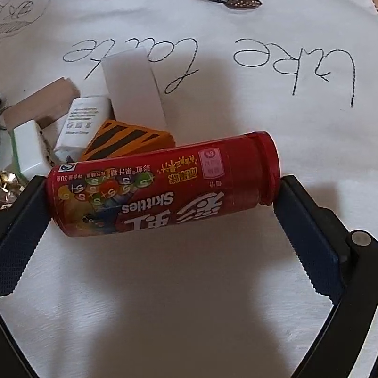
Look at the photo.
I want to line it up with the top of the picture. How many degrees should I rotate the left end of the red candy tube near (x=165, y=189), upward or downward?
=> turn it 12° upward
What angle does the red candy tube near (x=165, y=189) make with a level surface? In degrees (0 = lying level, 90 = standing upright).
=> 6°
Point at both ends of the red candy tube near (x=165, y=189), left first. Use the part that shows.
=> (x=49, y=208) and (x=278, y=159)
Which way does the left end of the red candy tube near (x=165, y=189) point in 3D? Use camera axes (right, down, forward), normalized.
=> x=-0.97, y=0.22, z=-0.07
